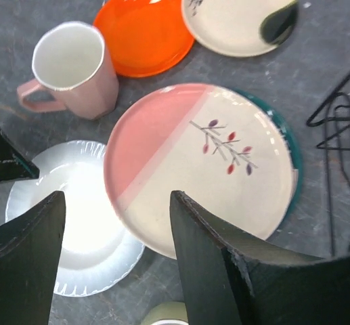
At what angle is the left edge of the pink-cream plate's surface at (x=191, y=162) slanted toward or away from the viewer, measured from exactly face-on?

Toward by 10°.

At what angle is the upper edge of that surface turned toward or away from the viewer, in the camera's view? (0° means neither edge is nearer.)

Away by 17°.

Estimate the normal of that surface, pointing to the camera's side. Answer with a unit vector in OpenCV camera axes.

[0.11, -0.28, -0.95]

